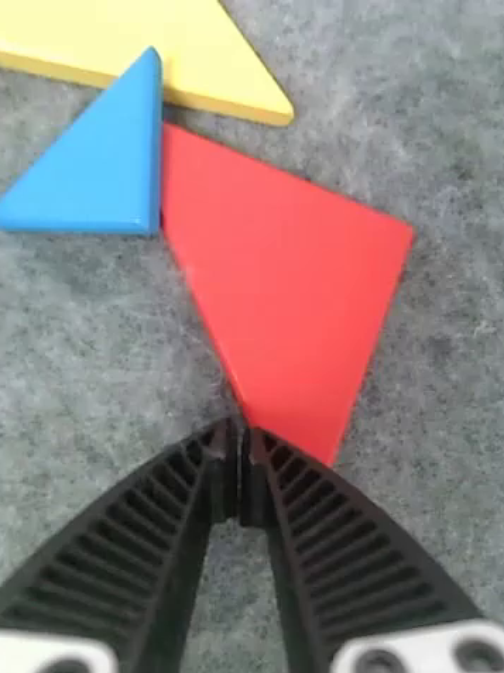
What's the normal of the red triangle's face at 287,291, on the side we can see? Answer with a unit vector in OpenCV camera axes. [0.14, -0.02, -0.99]
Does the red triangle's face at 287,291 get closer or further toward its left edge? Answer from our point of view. Closer
